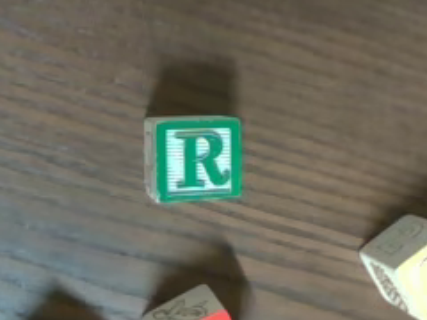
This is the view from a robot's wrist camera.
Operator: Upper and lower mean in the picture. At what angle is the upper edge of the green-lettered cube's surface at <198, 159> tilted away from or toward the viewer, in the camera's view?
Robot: 7 degrees toward the viewer
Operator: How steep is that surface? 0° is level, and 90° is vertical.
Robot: 2 degrees
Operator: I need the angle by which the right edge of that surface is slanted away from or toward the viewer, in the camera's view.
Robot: 12 degrees away from the viewer
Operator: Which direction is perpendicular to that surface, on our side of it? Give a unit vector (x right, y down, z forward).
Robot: (0.23, 0.13, -0.97)
